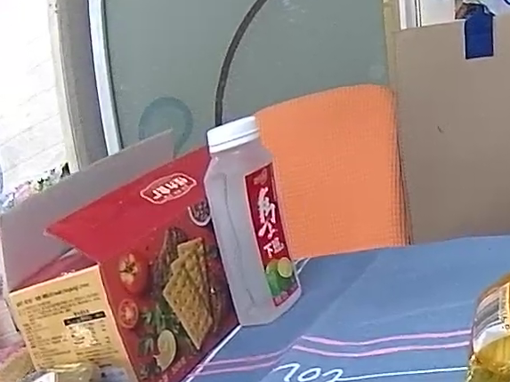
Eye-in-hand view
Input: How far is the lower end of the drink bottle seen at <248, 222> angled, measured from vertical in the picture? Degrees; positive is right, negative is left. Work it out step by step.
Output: Ends: lower <272, 321>; upper <230, 122>
Result: 12
